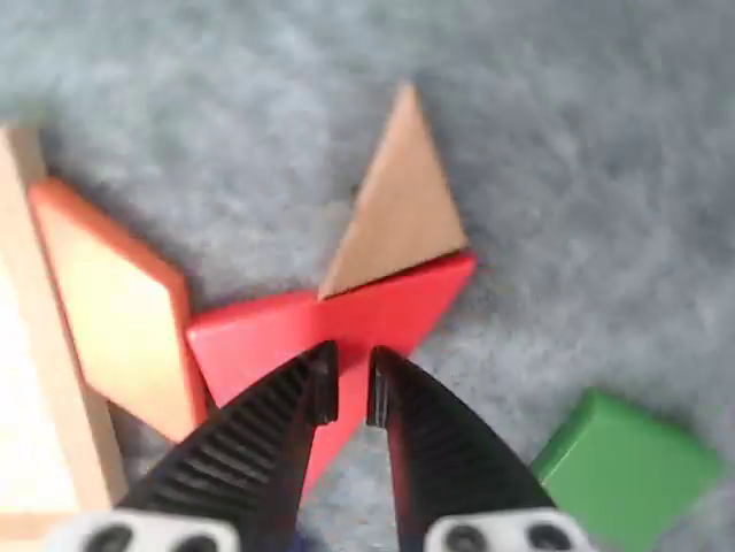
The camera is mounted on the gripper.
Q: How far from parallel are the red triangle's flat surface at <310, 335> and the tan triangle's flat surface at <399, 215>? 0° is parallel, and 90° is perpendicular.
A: 1 deg
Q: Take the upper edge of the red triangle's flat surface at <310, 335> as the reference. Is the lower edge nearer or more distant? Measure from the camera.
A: More distant
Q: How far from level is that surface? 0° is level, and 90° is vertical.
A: 7 deg
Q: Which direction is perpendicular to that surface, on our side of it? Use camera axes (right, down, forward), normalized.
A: x=0.06, y=0.49, z=-0.87
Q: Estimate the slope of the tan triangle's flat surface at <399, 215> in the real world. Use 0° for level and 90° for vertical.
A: 6 deg
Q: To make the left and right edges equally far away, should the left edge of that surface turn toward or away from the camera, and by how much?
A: Turn it away from the camera by 6 deg
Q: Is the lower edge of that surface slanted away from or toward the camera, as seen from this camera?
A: Away from the camera
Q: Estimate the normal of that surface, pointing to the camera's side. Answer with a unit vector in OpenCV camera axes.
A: x=0.04, y=0.49, z=-0.87
